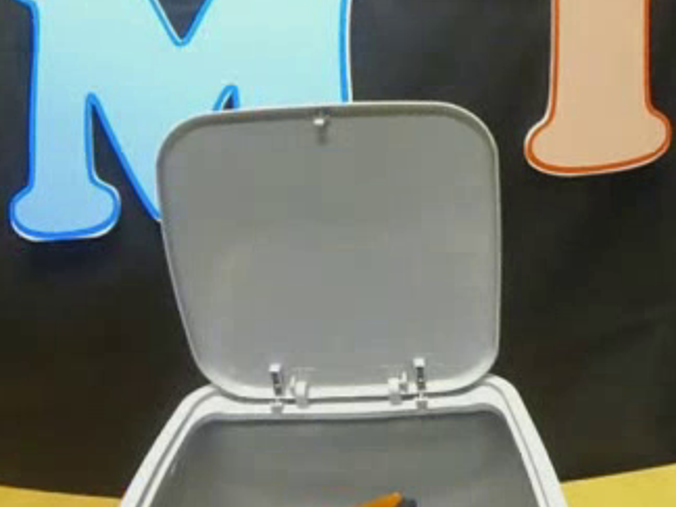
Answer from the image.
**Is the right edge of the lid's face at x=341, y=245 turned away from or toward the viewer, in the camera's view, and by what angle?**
toward the viewer by 5°

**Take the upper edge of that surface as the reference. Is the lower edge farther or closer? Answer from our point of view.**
farther

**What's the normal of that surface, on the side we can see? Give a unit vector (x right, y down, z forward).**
x=-0.08, y=0.39, z=-0.92

